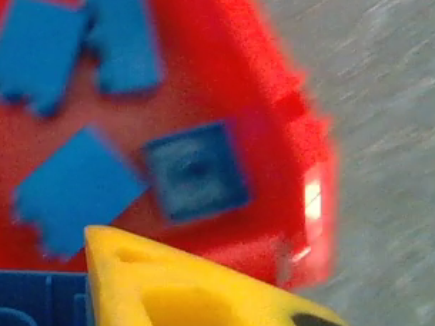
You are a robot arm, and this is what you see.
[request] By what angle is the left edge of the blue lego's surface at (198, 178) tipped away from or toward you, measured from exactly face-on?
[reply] toward by 1 deg
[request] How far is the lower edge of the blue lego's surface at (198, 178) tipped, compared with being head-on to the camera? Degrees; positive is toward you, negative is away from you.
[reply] 3
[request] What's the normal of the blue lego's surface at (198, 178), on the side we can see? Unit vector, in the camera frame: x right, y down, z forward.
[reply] [0.05, -0.08, -1.00]
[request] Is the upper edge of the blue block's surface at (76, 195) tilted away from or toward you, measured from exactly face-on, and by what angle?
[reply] away by 1 deg
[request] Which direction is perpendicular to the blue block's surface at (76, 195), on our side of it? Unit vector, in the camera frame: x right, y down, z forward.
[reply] [0.20, -0.09, -0.98]
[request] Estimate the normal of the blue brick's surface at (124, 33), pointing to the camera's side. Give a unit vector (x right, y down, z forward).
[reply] [0.14, -0.04, -0.99]
